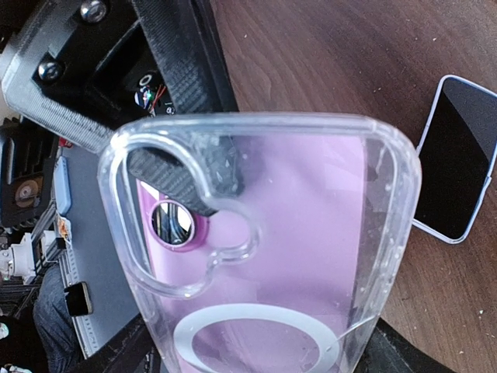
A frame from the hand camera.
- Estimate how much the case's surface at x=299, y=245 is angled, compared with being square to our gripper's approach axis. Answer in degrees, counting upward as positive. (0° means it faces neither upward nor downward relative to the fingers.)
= 9
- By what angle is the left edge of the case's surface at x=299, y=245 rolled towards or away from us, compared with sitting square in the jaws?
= Away by 8 degrees
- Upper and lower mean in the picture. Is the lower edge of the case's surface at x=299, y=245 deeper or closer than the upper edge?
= Deeper
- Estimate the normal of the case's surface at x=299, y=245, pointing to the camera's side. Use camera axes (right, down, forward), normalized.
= x=-0.15, y=0.27, z=-0.95
